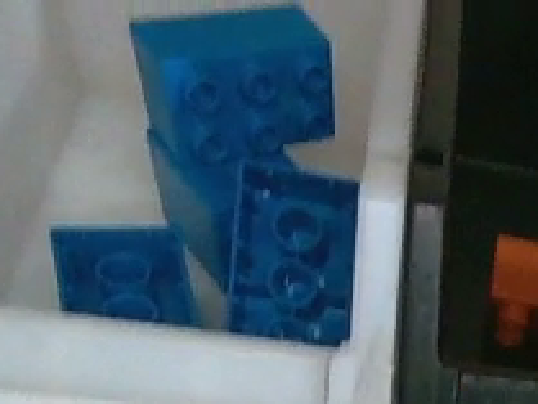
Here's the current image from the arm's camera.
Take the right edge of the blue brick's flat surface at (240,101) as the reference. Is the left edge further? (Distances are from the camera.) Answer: no
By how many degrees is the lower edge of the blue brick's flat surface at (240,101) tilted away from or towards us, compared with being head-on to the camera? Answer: 26° away from us
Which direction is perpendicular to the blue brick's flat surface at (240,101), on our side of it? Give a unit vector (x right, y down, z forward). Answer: (0.37, 0.47, -0.80)
